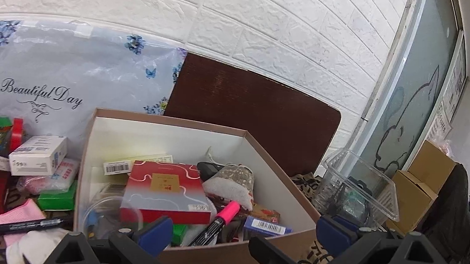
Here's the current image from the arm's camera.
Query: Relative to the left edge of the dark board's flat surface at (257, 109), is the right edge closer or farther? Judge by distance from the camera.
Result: Farther
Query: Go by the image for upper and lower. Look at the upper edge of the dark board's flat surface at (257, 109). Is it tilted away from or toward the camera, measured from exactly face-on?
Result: Toward
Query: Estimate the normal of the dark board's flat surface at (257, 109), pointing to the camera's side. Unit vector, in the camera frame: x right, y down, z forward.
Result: (0.43, 0.41, -0.81)
